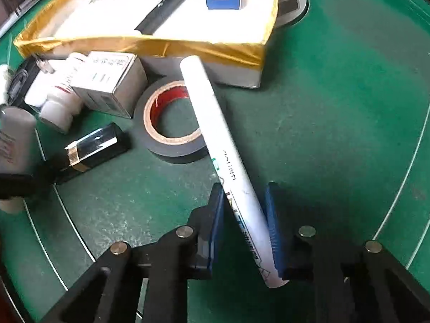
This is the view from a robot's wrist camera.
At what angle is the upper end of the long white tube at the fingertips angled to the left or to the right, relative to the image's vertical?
left by 22 deg
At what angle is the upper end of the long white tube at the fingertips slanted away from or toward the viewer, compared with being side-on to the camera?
away by 9 deg
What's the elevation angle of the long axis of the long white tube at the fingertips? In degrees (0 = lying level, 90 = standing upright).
6 deg
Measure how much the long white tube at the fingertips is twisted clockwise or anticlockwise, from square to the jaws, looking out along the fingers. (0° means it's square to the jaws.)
anticlockwise by 25 deg
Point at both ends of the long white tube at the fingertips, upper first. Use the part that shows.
(x=189, y=56) and (x=280, y=286)
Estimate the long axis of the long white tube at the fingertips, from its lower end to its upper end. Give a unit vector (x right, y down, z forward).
x=-0.34, y=-0.92, z=0.19
